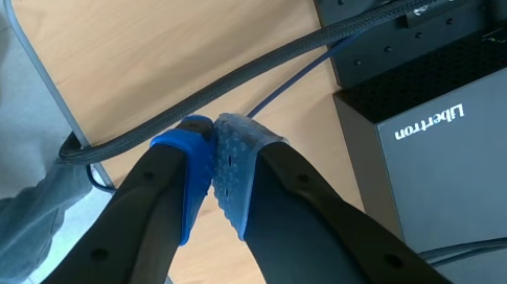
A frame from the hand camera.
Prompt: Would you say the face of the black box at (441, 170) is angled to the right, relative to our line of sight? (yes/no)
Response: yes

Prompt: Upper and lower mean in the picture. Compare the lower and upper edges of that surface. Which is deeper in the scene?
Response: lower

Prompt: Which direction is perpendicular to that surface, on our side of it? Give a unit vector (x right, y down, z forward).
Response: (0.27, 0.41, -0.87)

